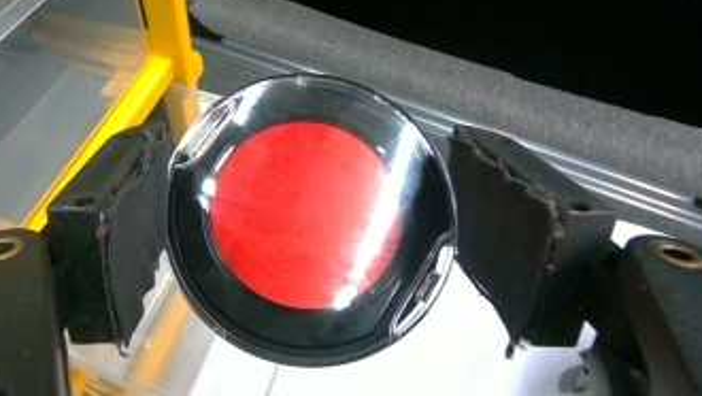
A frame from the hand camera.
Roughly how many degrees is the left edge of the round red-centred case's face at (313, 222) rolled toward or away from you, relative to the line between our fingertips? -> 0°
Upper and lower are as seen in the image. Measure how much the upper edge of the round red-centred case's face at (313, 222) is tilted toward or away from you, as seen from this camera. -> 8° away
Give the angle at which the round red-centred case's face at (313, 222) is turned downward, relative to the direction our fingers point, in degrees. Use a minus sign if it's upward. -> -35
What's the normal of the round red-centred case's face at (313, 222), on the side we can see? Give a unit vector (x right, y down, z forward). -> [0.18, -0.19, -0.97]
